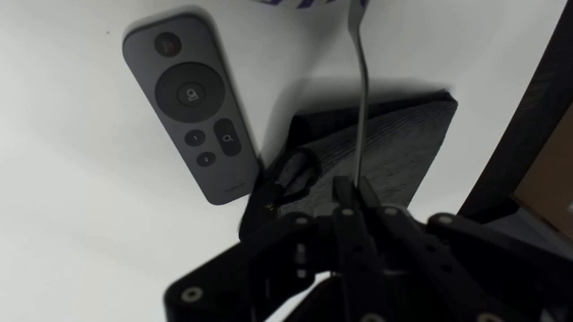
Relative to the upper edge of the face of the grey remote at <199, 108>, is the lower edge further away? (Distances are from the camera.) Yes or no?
yes
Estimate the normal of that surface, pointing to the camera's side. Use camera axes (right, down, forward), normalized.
x=0.34, y=0.62, z=-0.71
